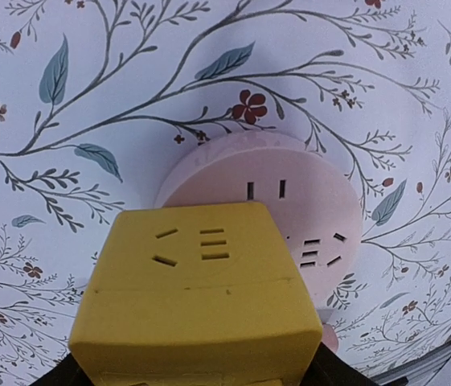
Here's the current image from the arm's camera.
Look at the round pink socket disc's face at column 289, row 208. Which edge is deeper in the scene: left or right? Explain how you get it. Normal (right, down, forward): [0.11, 0.42, -0.90]
Result: the right edge
